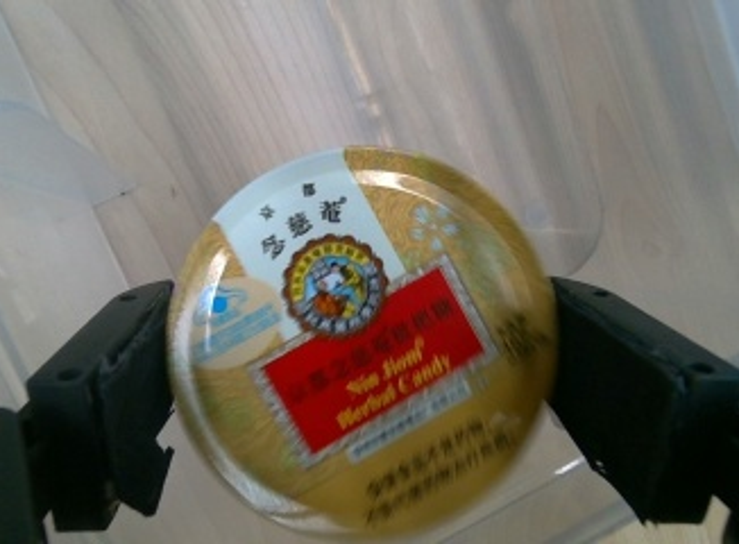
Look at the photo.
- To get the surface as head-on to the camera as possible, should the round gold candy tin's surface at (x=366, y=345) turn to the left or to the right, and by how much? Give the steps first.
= Normal (right, down, forward): [0.16, 0.00, -0.99]
Result: turn it left by 9°
